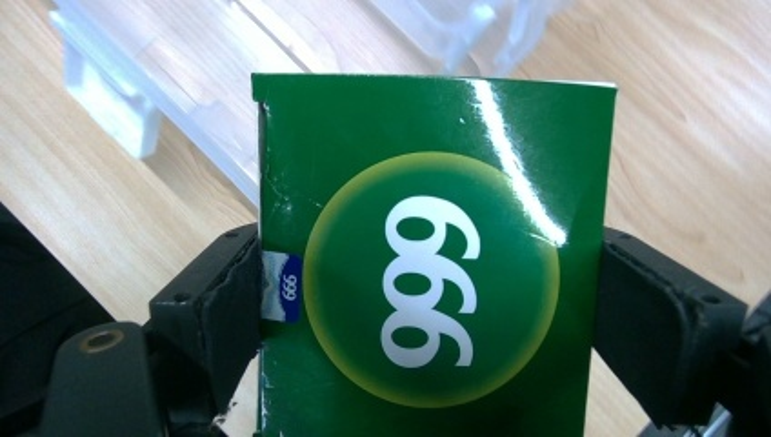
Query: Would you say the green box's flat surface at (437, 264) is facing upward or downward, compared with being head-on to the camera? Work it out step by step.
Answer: Normal (right, down, forward): x=-0.03, y=0.11, z=-0.99
Result: Down.
